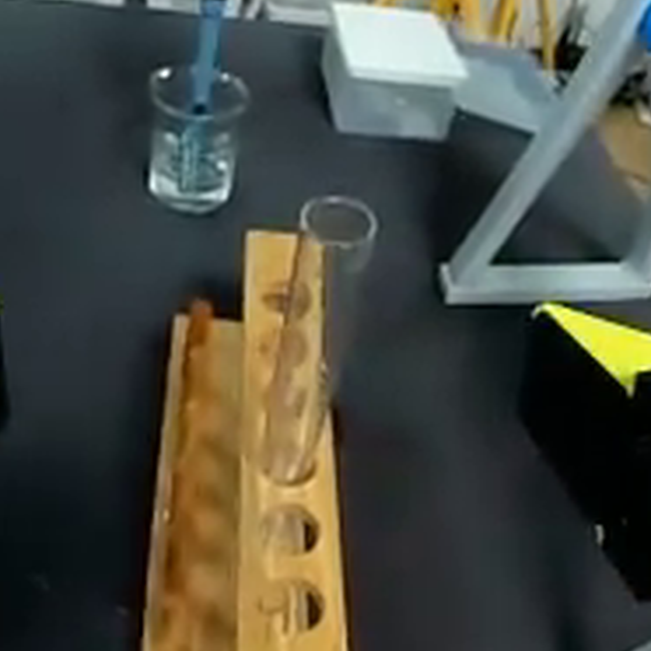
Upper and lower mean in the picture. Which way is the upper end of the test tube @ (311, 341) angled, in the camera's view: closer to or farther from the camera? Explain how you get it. Ends: upper (342, 197); lower (277, 484)
Axis, lower to upper (right, down, forward): (0.15, -0.66, -0.74)
Result: closer to the camera
